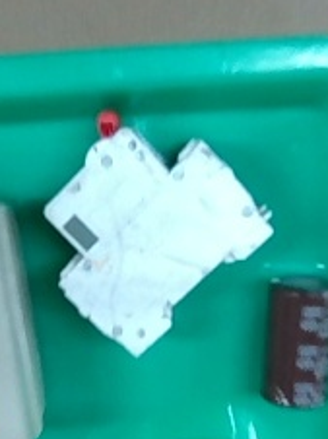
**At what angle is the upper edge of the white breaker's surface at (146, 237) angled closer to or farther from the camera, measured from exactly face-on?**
closer to the camera by 3°

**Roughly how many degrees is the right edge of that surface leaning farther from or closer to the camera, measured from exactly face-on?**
0°

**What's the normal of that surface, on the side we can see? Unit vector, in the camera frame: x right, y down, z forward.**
(0.02, 0.03, -1.00)

